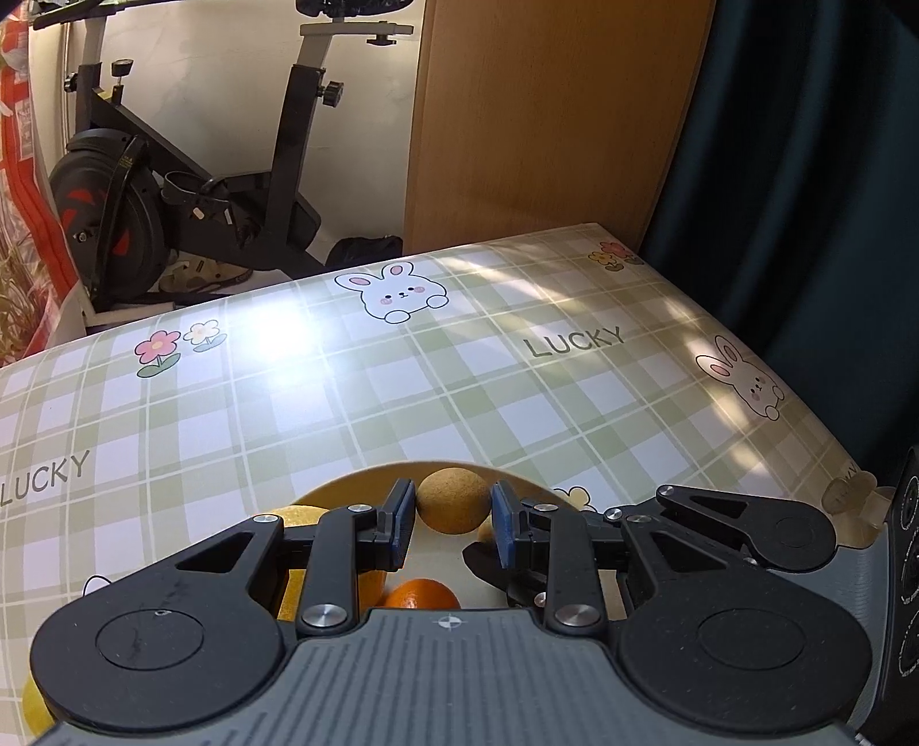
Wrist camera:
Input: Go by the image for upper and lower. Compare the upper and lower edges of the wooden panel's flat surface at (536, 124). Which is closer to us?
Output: upper
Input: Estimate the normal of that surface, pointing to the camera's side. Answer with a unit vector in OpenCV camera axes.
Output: (-0.01, 0.73, -0.69)
